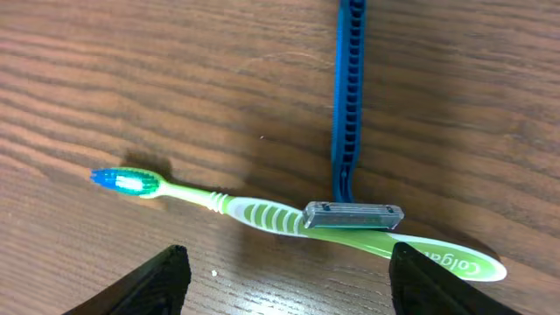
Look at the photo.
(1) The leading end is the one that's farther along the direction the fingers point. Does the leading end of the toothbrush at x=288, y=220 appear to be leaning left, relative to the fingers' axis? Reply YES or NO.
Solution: YES
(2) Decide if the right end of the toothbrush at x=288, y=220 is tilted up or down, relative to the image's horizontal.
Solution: down
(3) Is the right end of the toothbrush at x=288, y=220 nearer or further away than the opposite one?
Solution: nearer
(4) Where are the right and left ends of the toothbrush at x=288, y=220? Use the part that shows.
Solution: x=506, y=272 and x=91, y=171
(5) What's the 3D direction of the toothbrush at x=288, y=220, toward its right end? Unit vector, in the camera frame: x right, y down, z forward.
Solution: [0.96, 0.19, -0.21]
